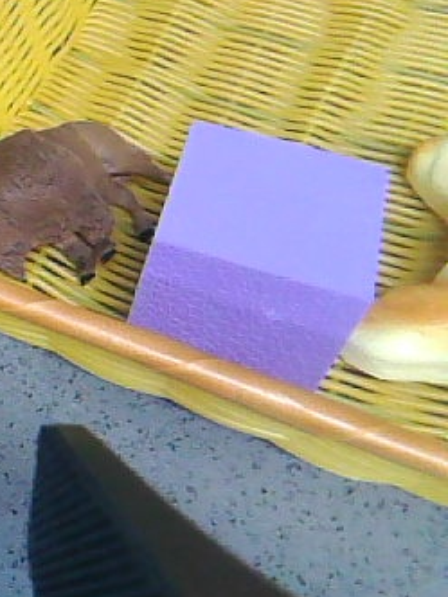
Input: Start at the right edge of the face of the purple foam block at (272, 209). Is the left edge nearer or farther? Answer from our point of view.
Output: Nearer
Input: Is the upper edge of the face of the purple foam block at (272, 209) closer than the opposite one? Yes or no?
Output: No
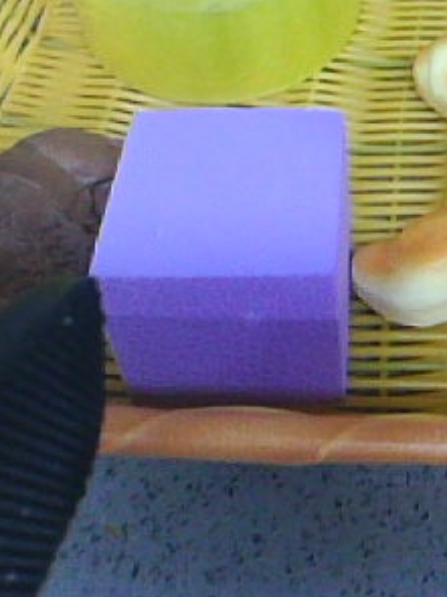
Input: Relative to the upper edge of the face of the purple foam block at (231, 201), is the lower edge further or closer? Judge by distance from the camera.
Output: Closer
